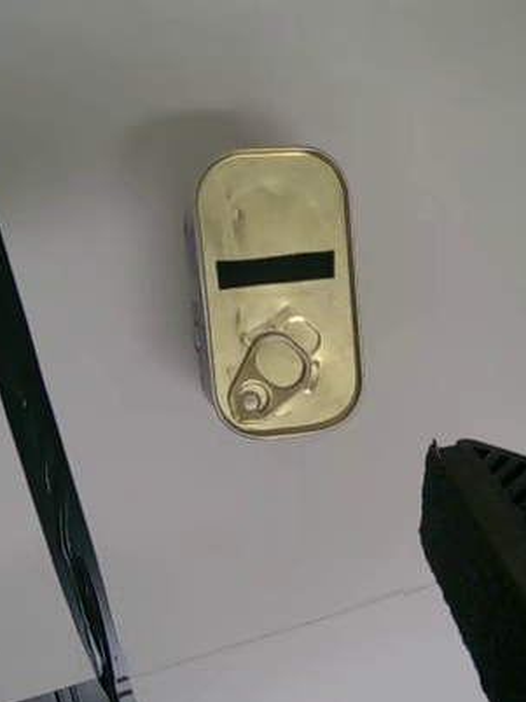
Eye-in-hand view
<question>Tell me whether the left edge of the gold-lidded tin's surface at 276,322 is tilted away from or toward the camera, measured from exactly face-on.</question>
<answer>Toward.</answer>
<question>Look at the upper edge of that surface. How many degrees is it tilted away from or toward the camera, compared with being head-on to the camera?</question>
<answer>Away by 2 deg.</answer>
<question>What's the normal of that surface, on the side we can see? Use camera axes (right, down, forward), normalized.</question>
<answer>(0.21, 0.01, -0.98)</answer>
